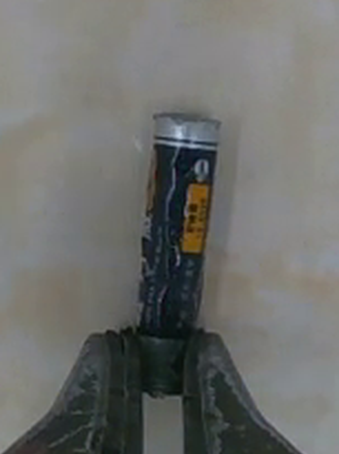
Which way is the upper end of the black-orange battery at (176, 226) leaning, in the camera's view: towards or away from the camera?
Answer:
towards
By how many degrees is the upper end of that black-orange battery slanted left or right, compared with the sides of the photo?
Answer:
right by 6 degrees
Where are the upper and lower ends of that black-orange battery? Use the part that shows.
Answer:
(187, 115) and (165, 338)
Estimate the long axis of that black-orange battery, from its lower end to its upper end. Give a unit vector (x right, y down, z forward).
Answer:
[0.10, -0.98, -0.18]
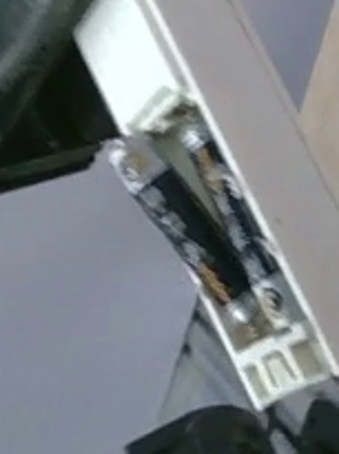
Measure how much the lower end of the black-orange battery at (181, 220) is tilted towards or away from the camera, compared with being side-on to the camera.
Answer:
towards by 4 degrees
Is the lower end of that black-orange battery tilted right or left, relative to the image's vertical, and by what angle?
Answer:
right by 36 degrees
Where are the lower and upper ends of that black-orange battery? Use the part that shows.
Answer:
(240, 302) and (122, 138)
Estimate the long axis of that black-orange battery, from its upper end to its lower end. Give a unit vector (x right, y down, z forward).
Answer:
[0.58, 0.81, -0.07]
